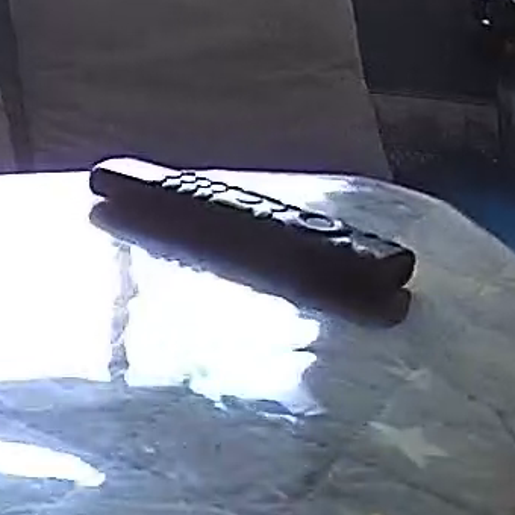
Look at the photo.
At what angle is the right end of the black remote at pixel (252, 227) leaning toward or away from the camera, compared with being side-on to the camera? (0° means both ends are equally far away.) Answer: 30° toward.
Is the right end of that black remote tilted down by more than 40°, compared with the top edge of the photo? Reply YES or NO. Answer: NO
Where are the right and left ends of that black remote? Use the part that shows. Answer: (410, 284) and (90, 178)
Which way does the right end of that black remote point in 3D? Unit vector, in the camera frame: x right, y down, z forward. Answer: x=0.84, y=0.25, z=-0.49
